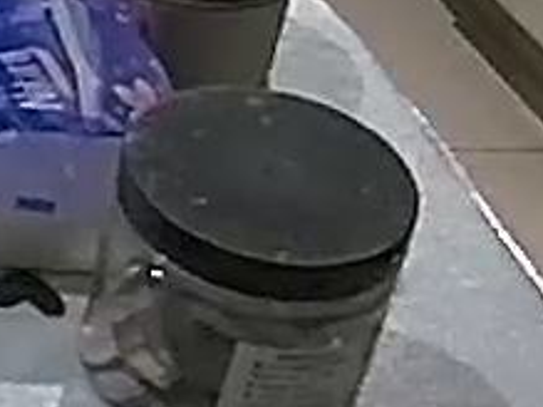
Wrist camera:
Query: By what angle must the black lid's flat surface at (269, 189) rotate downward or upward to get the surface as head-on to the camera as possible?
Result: Turn it down by 56°.
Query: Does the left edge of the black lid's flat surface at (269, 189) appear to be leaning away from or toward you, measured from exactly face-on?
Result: Toward.
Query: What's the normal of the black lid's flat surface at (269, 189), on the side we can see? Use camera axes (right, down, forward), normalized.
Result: (0.21, -0.80, -0.56)
